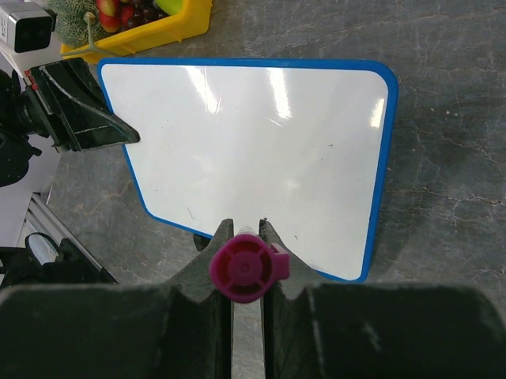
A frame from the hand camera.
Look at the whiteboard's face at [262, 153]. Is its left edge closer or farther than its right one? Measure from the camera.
farther
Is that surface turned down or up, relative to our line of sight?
down
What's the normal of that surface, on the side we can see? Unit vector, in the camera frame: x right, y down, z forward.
x=-0.51, y=0.51, z=-0.69
